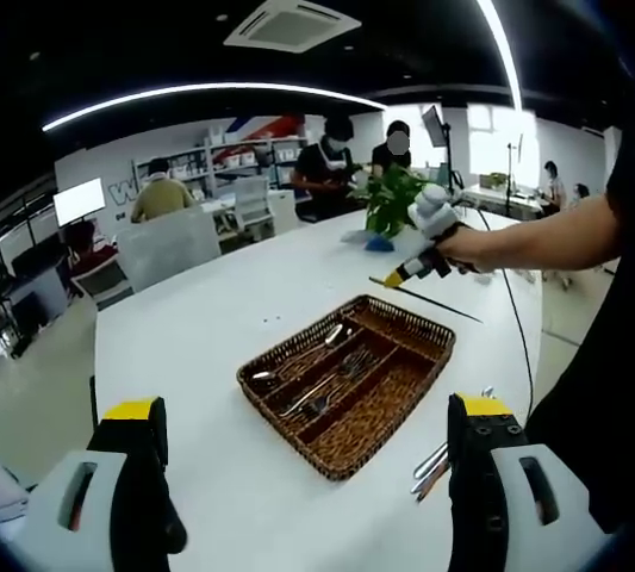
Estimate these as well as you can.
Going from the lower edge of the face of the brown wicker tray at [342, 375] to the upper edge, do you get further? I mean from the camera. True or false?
True.
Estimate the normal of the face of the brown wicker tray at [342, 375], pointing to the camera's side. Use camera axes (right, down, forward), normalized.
(-0.07, -0.87, -0.49)
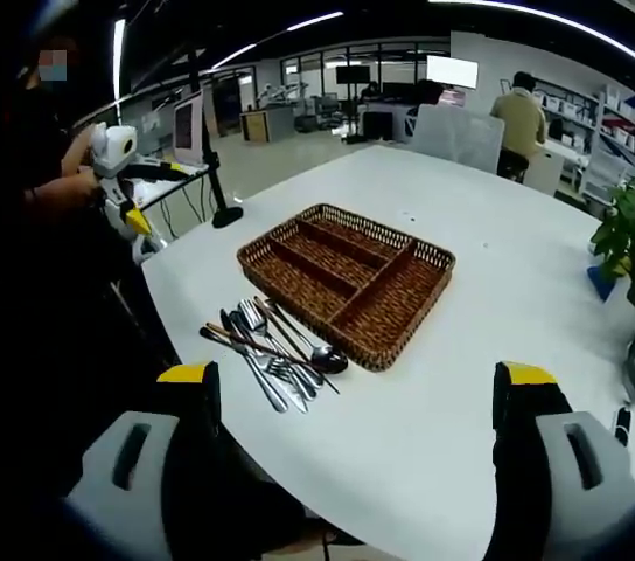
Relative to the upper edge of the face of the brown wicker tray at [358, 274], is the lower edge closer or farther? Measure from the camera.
Closer.
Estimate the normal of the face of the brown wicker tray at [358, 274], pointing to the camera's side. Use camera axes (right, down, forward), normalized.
(-0.13, -0.69, -0.71)
